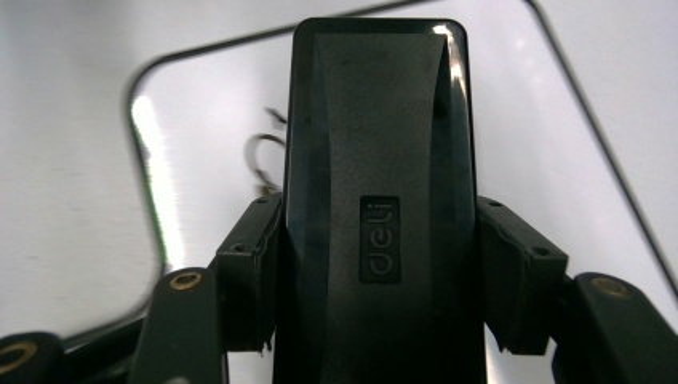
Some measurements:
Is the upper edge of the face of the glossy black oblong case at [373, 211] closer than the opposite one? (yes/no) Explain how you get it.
Normal (right, down, forward): (-0.04, -0.20, -0.98)
Result: no

